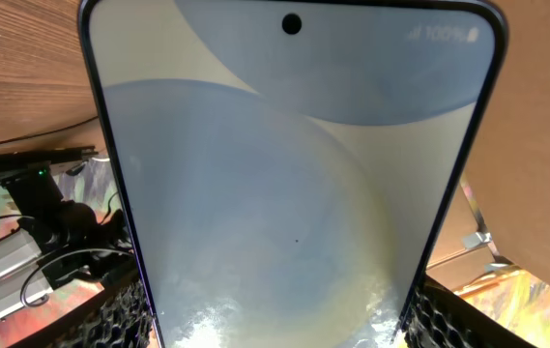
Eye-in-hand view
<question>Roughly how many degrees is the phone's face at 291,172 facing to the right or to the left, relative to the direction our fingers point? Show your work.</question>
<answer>Normal (right, down, forward): x=-0.05, y=0.44, z=-0.90
Fingers: x=0.03, y=-0.44, z=0.90
Result: left by 1°</answer>
